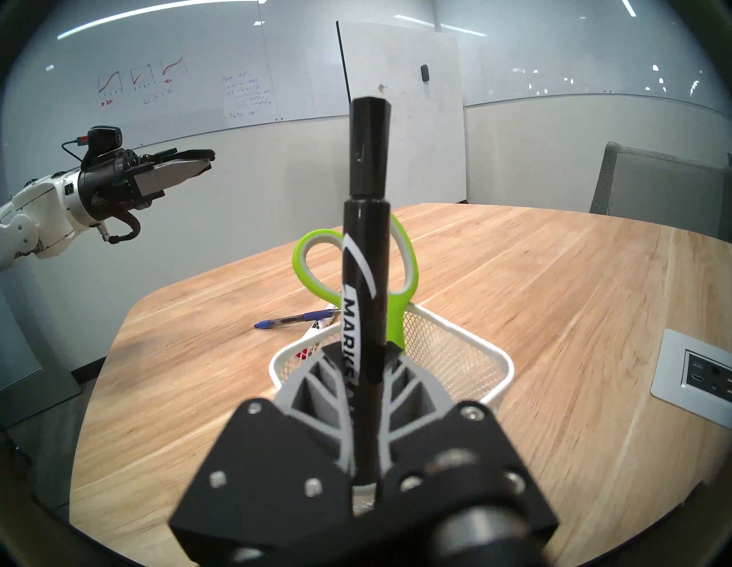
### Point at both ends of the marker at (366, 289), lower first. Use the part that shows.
(363, 485) and (368, 97)

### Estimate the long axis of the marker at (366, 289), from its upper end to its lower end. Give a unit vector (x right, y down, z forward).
(-0.01, 0.98, 0.22)

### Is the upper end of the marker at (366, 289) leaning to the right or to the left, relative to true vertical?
Right

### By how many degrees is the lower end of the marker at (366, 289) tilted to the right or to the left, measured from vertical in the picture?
1 deg left

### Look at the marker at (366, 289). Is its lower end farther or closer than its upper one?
Farther

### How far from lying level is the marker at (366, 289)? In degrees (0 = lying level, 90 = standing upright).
74 deg

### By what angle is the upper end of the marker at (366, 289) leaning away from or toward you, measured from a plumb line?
13 deg away

